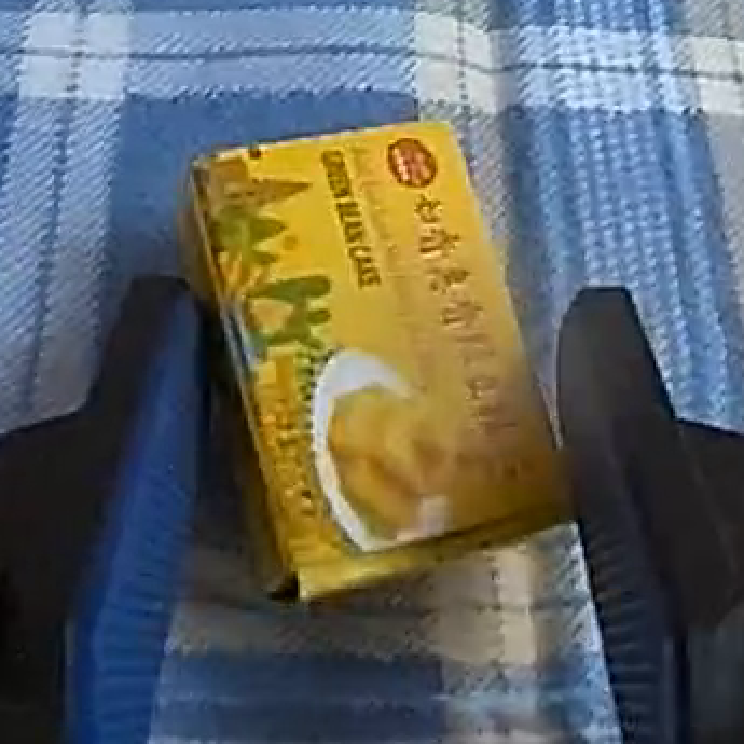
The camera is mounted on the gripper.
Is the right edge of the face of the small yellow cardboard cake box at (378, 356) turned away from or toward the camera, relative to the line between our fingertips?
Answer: away
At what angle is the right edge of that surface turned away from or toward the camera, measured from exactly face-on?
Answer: 11 degrees away
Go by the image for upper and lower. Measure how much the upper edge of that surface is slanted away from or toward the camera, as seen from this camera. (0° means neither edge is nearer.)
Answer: 18 degrees away
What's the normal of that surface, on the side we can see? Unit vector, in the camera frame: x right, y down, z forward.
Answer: (0.17, -0.29, -0.94)
